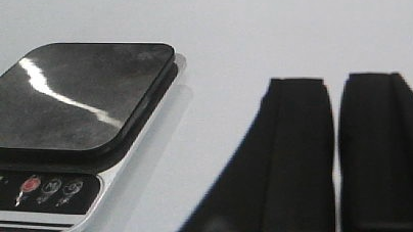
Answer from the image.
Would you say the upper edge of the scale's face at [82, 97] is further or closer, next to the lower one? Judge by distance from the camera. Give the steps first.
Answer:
Normal (right, down, forward): (-0.15, -0.79, -0.60)
Result: Further.
